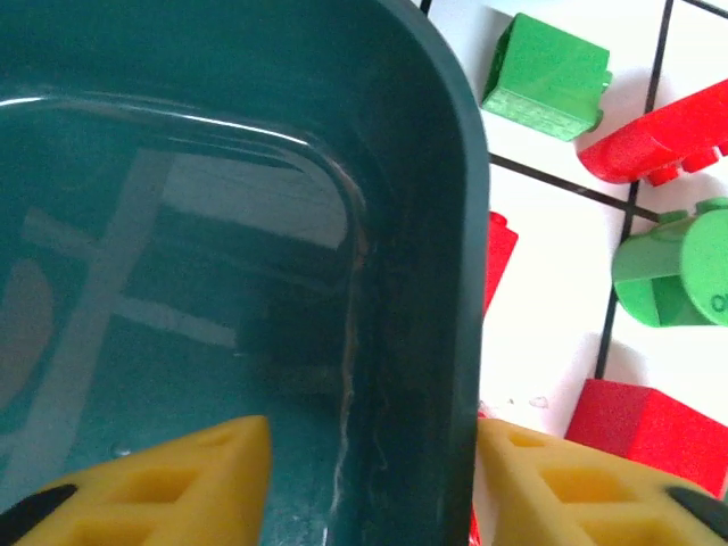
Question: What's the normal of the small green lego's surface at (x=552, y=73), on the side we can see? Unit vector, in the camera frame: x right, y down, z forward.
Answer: (0.14, -0.11, -0.98)

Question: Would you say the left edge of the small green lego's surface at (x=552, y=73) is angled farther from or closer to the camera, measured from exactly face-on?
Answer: Closer

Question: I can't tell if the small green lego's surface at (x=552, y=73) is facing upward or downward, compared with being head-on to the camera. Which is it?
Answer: Up

